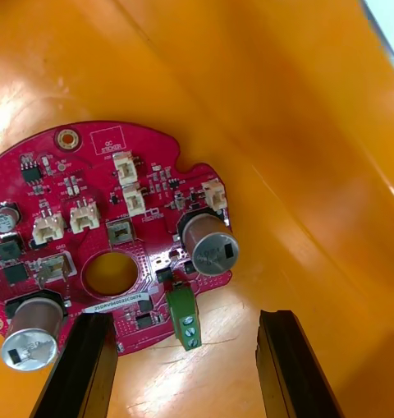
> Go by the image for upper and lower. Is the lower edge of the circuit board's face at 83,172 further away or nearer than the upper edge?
Further away.
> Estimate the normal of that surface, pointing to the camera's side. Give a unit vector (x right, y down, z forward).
[0.27, 0.39, -0.88]
